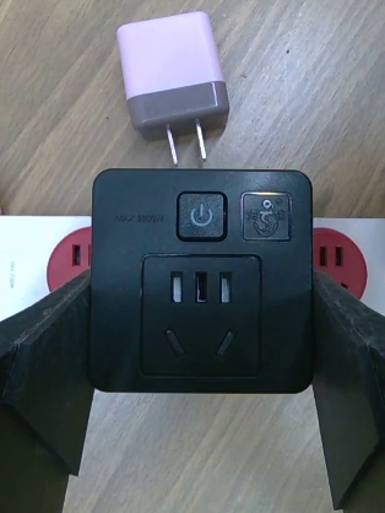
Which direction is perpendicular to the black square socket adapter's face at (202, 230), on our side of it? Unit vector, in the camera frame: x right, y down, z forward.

x=-0.04, y=-0.01, z=-1.00

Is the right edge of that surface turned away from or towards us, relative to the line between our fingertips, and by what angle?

2 degrees away from us

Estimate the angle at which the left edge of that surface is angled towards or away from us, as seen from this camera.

1 degree away from us

